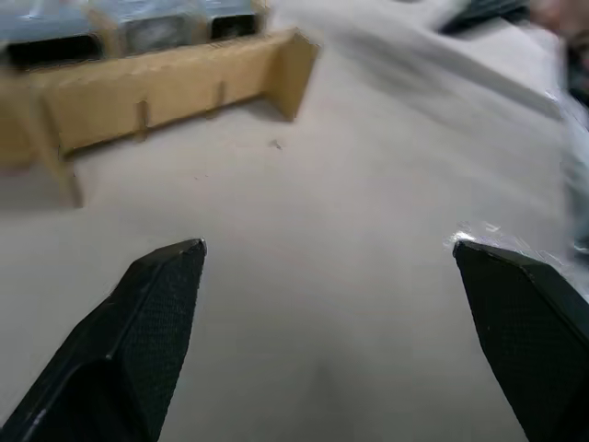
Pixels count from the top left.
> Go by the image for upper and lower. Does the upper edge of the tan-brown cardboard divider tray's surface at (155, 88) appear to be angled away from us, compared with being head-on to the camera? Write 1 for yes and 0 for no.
0
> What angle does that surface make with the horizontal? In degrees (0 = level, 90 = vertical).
86°
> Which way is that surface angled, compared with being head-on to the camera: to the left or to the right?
to the right
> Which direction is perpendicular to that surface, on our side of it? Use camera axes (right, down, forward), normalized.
(0.73, 0.59, -0.34)
